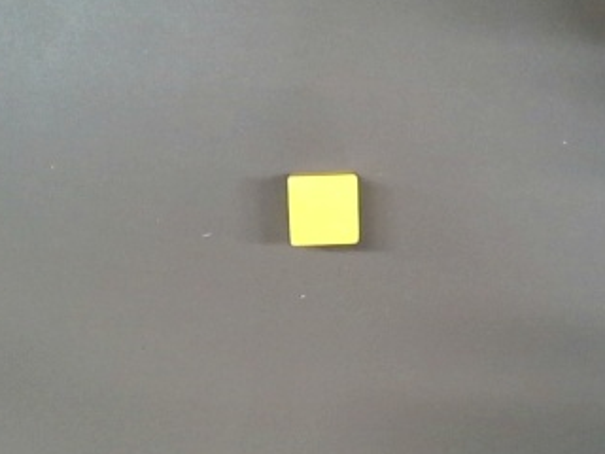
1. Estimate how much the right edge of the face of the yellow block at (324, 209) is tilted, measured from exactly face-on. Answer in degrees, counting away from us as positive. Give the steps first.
Normal (right, down, forward): x=-0.01, y=0.12, z=-0.99
Result: 1
